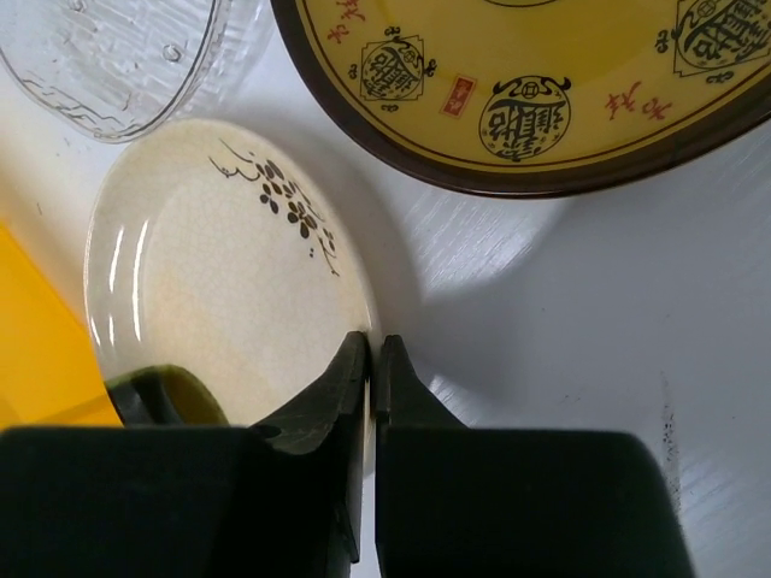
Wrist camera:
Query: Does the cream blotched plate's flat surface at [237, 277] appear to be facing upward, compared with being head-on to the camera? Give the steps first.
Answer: Normal (right, down, forward): (-0.50, 0.20, -0.84)
Result: no
